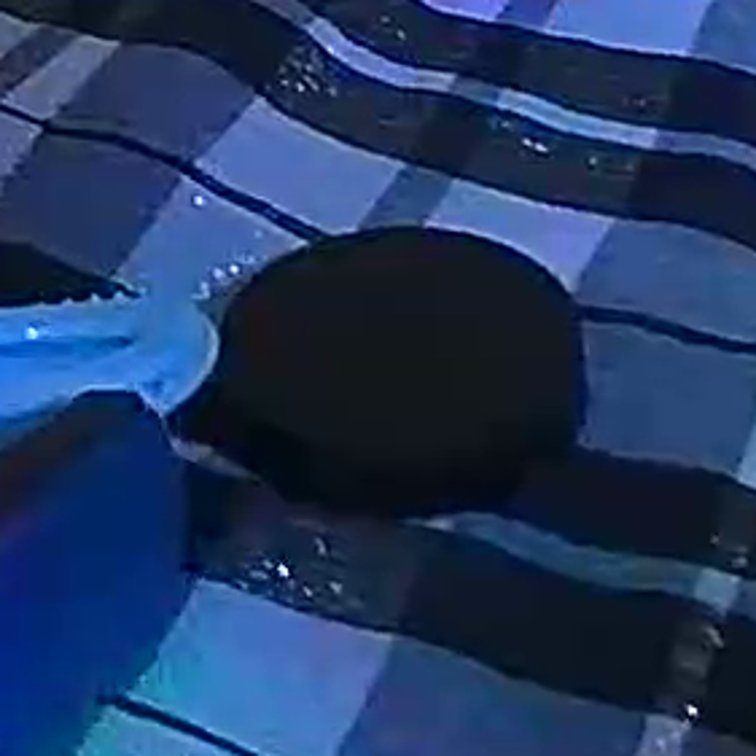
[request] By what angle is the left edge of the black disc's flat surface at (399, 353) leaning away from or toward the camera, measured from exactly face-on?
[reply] Away by 2 deg
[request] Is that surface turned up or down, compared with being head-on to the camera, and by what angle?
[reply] Up by 48 deg
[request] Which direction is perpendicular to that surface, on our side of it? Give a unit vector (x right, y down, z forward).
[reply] x=-0.03, y=-0.74, z=-0.67
